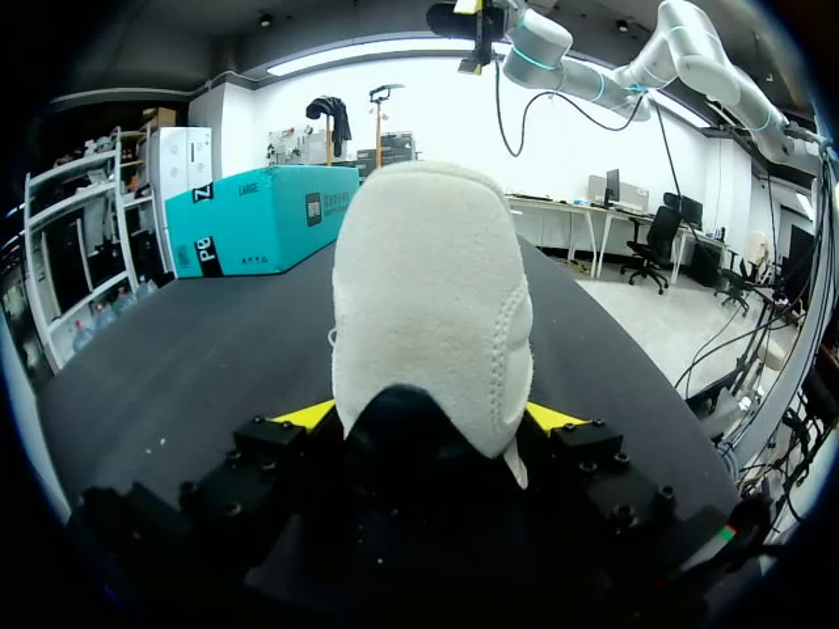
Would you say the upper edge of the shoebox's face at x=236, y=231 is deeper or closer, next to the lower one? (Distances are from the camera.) Closer.
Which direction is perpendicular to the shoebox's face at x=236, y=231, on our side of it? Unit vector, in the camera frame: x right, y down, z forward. x=-0.06, y=0.48, z=-0.87
